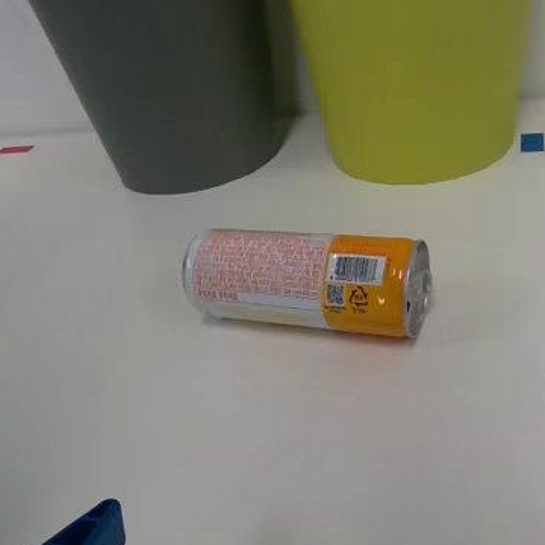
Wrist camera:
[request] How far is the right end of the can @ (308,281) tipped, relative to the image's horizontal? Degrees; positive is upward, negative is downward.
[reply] -5
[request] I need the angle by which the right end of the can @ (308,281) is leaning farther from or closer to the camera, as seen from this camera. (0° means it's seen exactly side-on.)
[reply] 24 degrees closer
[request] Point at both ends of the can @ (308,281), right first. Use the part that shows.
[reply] (430,292) and (183,271)
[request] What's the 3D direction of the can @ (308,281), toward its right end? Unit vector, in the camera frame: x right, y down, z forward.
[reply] (0.89, 0.07, -0.45)
